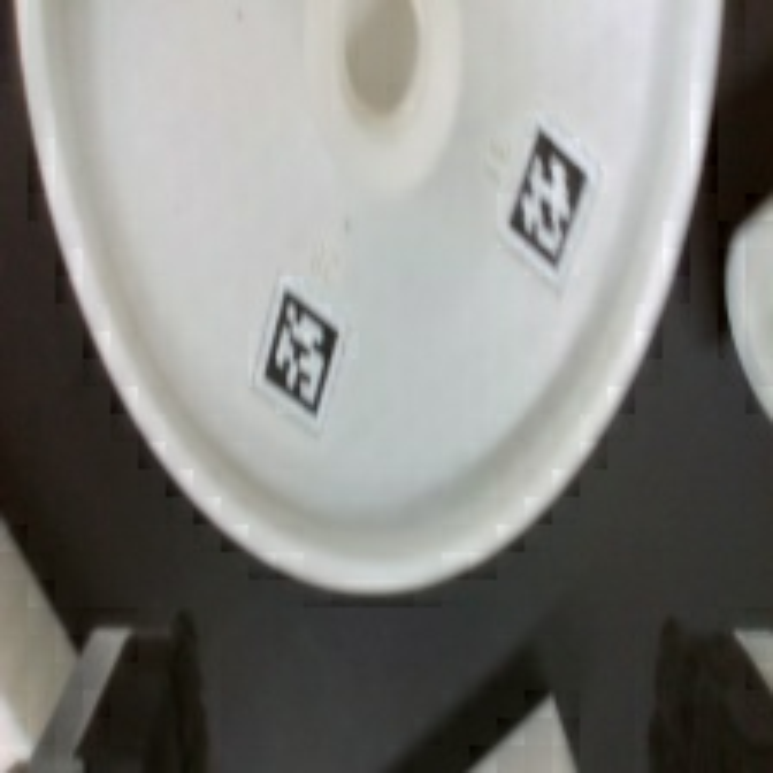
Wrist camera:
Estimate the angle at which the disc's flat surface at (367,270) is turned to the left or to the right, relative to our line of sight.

right by 1 degree

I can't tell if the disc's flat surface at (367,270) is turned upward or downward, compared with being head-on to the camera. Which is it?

down

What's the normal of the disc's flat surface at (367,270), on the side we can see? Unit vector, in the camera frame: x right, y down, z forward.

x=0.06, y=0.36, z=-0.93

